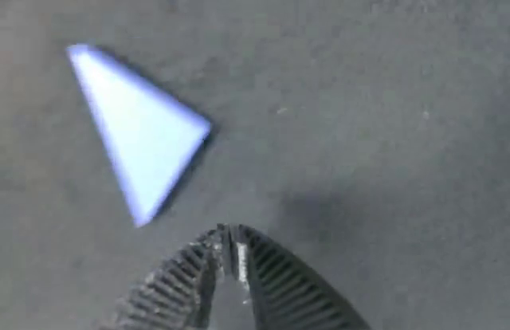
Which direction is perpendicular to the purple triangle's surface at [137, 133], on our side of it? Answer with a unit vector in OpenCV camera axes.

[-0.01, 0.31, -0.95]

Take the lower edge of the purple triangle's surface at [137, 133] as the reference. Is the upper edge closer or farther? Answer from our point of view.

Closer.

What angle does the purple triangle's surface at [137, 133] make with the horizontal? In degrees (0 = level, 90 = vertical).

4°.

